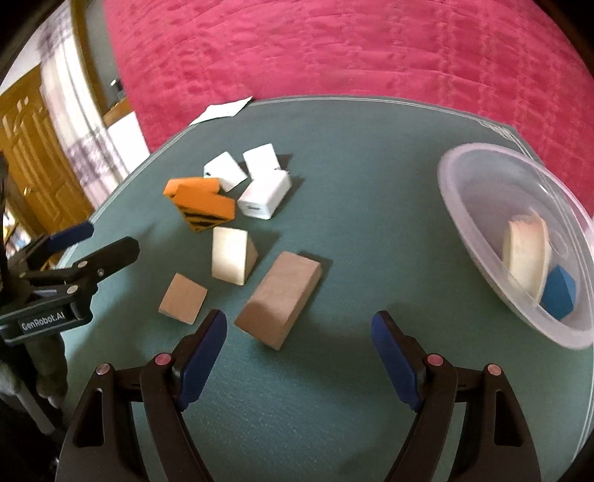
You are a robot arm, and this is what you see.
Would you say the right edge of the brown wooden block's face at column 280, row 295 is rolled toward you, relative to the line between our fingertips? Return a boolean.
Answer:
true
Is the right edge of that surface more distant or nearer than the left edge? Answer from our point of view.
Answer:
nearer
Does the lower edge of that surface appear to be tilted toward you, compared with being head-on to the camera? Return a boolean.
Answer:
true
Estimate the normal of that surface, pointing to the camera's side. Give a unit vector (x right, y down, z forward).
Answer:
x=-0.16, y=-0.62, z=-0.77
